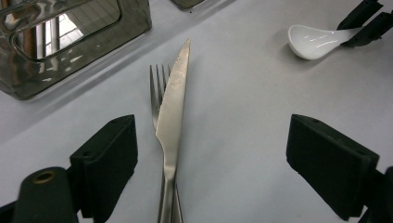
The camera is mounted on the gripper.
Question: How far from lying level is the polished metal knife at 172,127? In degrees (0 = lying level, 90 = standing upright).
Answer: 6°.

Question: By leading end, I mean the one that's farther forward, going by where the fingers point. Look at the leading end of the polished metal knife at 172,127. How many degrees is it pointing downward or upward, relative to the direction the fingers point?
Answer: Up by 56°.

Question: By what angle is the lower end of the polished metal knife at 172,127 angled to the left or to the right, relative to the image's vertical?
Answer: Left by 5°.

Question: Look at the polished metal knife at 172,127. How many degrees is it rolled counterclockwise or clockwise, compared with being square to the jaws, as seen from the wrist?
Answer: CW by 4°.

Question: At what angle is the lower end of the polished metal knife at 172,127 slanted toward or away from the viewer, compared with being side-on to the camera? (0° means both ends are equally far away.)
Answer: Toward by 14°.

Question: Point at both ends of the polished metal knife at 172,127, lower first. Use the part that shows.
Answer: 163,222 and 180,38

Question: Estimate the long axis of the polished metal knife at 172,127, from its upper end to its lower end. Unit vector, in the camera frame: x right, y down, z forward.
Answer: [-0.06, 0.96, -0.28]

